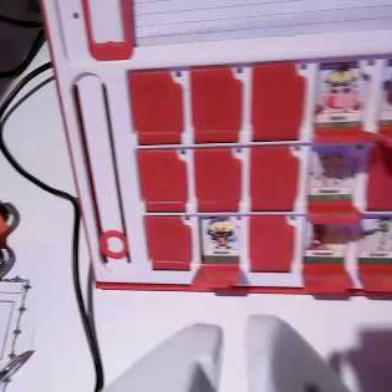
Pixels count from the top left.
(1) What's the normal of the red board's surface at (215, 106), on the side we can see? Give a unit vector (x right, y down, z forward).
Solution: x=-0.14, y=0.30, z=-0.94
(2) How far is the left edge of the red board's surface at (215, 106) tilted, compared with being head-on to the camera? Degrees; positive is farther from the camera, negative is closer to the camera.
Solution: 6
